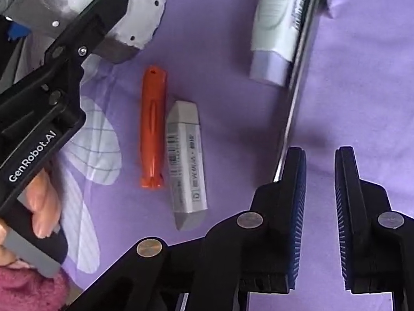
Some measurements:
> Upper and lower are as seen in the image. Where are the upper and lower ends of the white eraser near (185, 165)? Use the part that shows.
(180, 100) and (193, 229)
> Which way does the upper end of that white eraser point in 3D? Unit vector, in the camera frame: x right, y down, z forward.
x=-0.08, y=-1.00, z=0.01
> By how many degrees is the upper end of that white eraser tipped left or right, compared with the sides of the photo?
6 degrees left
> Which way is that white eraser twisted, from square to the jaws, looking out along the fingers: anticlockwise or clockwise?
anticlockwise
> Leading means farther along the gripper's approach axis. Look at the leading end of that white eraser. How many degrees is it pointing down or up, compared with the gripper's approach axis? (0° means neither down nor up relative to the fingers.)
62 degrees up
